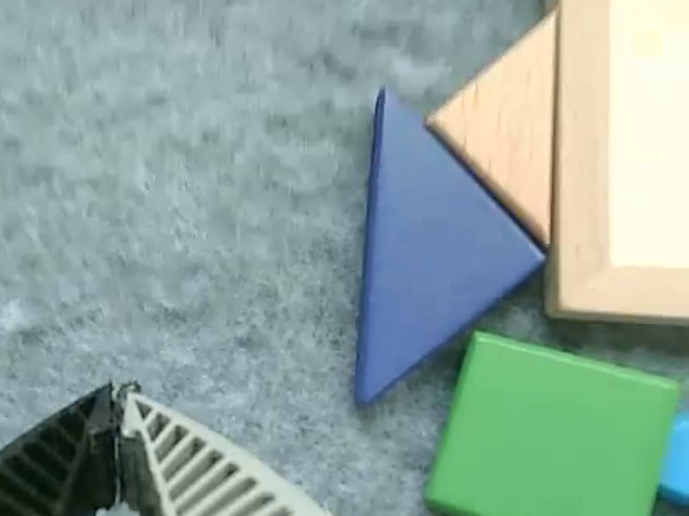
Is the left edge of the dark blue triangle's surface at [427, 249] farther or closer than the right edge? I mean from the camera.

Closer

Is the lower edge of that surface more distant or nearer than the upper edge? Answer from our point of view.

Nearer

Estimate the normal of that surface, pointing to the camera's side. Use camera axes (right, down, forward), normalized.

(0.10, -0.20, -0.97)

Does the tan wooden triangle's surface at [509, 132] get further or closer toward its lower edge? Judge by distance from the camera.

Closer

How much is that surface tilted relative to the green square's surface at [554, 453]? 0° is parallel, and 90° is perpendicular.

18°

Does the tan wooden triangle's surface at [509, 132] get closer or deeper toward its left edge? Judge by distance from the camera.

Closer

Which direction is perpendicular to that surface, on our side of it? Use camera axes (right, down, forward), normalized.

(0.12, -0.19, -0.97)

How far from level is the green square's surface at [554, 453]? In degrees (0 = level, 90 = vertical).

17°

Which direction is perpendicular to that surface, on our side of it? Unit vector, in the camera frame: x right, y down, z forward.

(-0.17, -0.32, -0.93)

